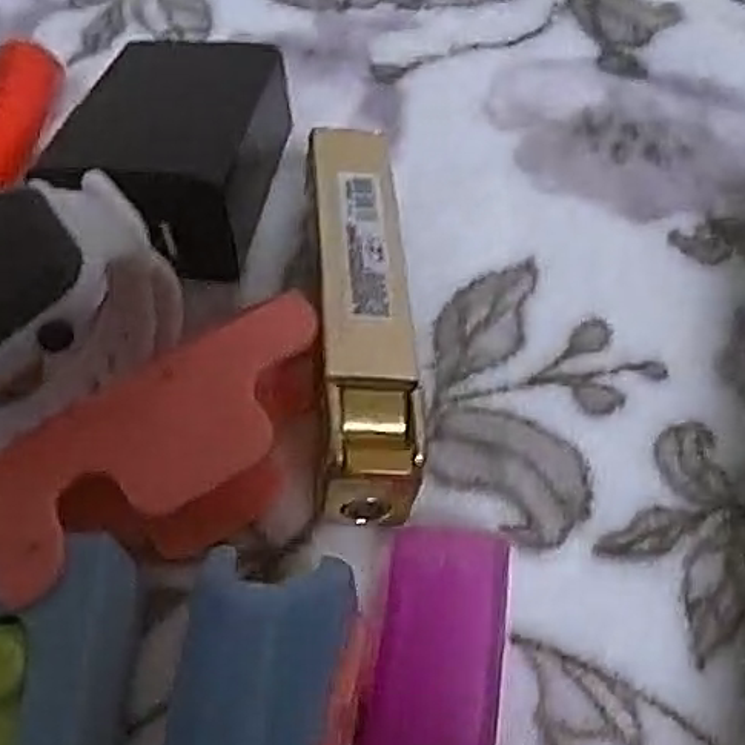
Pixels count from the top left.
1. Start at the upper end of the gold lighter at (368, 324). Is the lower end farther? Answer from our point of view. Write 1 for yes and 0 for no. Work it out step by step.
Ends: lower (386, 523); upper (343, 126)
Axis, upper to lower (right, down, forward): [0.07, 0.83, -0.55]
Result: 0
